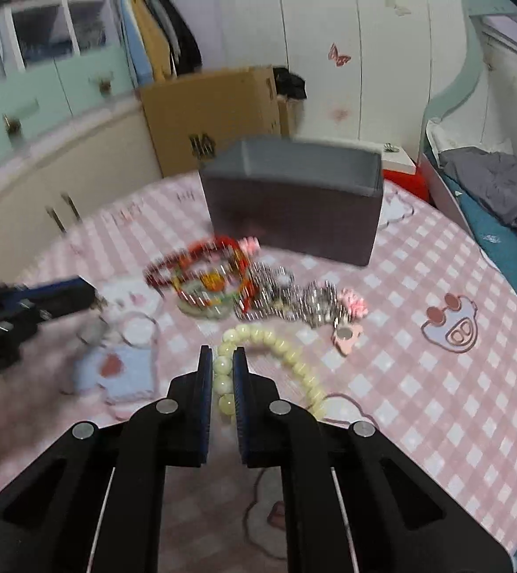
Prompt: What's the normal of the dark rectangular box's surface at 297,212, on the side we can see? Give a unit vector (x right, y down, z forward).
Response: (-0.36, 0.71, -0.60)

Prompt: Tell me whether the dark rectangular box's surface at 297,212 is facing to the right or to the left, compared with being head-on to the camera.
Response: left

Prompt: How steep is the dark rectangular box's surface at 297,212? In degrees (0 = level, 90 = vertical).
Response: 90°

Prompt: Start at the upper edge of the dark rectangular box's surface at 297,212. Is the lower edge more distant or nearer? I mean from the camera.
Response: more distant

